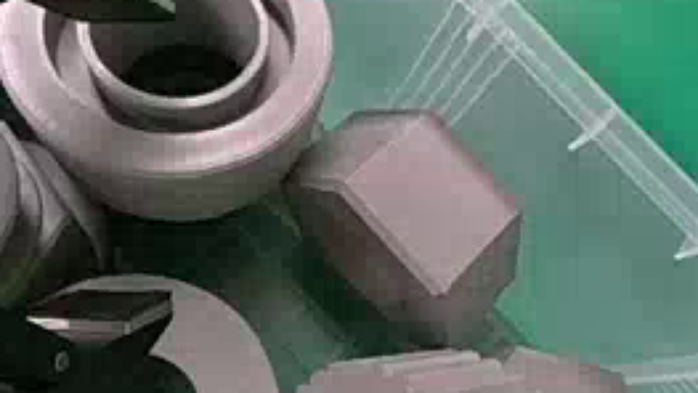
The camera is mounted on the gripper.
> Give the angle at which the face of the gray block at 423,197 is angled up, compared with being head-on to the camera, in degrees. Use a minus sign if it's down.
17
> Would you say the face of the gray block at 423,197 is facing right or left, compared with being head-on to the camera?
right
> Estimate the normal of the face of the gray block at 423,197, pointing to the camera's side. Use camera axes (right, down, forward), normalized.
[0.16, -0.28, -0.95]
